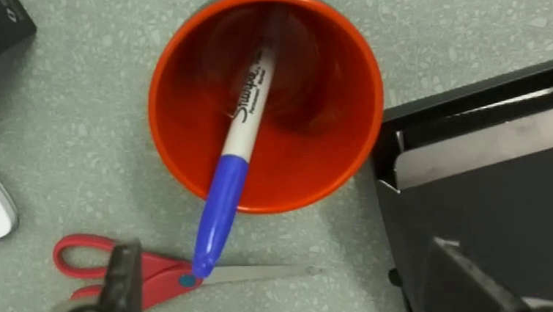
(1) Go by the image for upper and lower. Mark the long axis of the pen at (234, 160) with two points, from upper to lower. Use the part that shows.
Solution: (271, 37) and (199, 277)
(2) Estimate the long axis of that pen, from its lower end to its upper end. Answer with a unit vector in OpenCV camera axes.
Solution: (0.22, -0.85, 0.47)
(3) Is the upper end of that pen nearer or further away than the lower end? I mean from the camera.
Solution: Further away.
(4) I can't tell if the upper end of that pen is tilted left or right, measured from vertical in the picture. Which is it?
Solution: Right.
